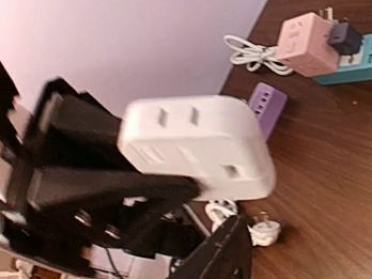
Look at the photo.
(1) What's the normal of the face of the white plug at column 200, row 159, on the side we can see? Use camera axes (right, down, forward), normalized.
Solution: [-0.16, 0.83, -0.54]
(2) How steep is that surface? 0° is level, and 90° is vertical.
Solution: 86 degrees
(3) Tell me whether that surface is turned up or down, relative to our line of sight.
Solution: Down
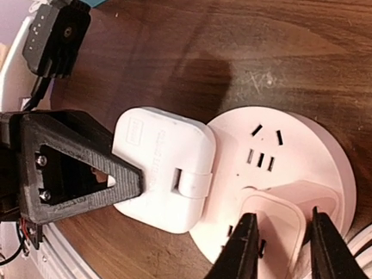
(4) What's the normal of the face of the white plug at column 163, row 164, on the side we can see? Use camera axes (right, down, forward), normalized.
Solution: [-0.31, 0.13, -0.94]
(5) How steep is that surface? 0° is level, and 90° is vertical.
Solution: 27 degrees
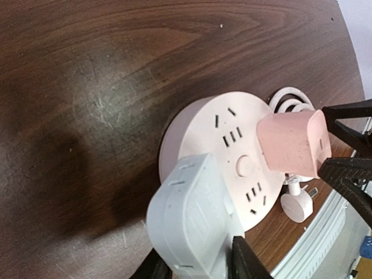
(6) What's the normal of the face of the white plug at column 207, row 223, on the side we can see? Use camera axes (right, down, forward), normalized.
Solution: [0.81, -0.31, -0.49]
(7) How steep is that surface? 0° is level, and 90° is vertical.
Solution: 36 degrees
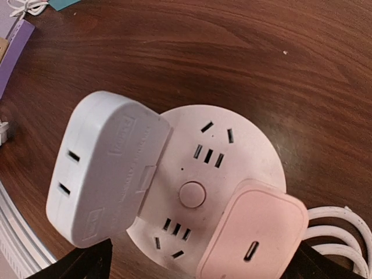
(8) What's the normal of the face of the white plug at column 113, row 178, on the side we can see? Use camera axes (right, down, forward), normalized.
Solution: [0.87, 0.34, -0.35]
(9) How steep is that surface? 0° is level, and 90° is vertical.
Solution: 88 degrees
